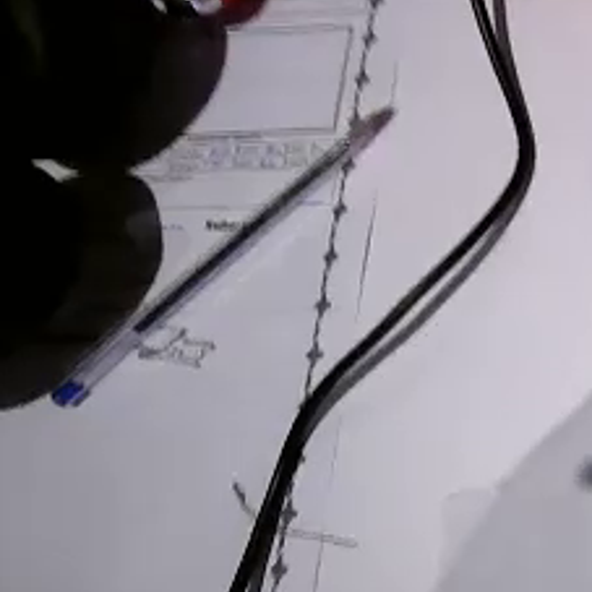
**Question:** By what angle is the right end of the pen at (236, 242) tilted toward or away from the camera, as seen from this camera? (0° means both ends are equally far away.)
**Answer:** Toward by 21 degrees

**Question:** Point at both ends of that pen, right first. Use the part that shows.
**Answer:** (391, 109) and (56, 402)

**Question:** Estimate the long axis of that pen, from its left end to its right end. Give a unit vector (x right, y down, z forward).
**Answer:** x=0.66, y=-0.67, z=-0.34

